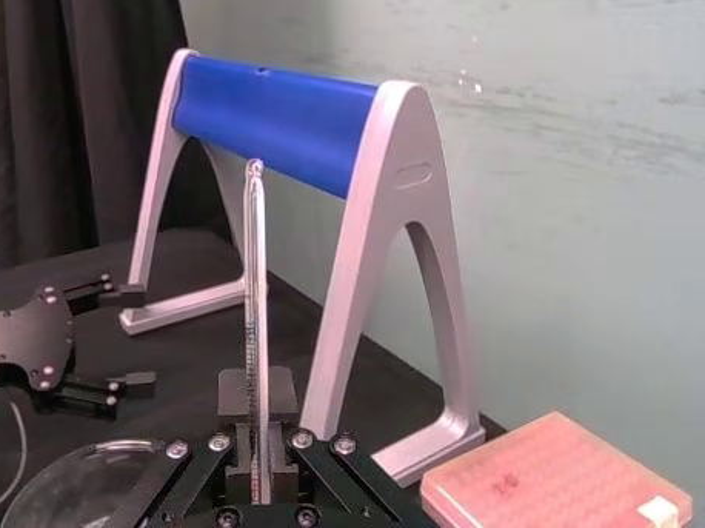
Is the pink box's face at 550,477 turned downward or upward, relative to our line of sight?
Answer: Upward.
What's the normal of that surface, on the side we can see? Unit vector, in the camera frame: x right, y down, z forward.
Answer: x=0.01, y=-0.90, z=-0.43
